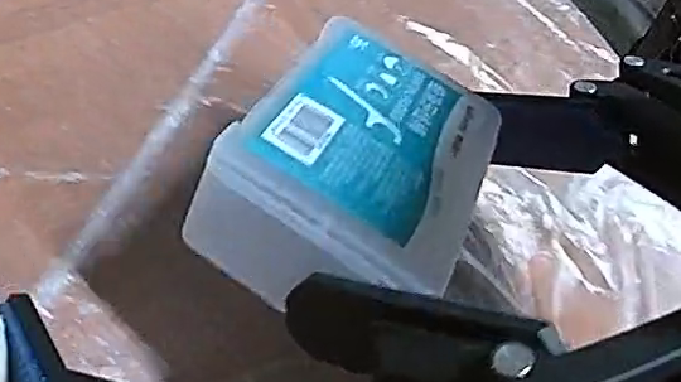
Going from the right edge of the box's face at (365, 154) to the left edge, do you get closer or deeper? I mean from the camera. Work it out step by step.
Normal (right, down, forward): (0.41, -0.68, -0.61)
Result: closer
